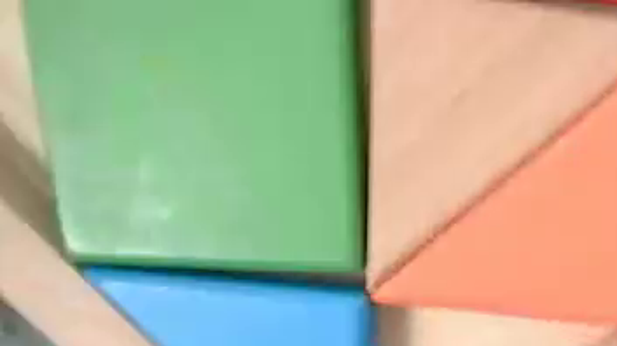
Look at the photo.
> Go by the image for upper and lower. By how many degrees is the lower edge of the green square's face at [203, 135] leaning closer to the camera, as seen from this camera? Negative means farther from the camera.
-1
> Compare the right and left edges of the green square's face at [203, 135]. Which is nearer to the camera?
Right
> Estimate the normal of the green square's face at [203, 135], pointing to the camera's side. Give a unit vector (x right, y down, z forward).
(-0.27, 0.04, -0.96)
